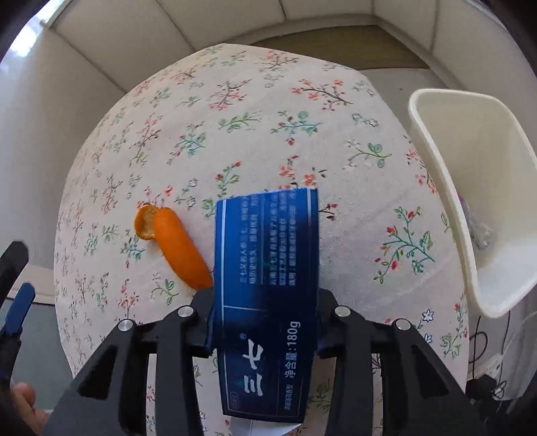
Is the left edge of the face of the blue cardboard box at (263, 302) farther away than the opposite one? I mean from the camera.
yes
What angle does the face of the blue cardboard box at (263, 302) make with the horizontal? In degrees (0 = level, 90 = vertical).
8°
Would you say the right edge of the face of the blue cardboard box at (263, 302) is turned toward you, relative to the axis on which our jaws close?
yes
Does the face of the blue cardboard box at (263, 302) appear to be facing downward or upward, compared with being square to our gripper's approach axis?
upward
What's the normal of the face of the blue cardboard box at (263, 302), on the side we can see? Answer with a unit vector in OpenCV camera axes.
(-0.17, -0.17, -0.97)
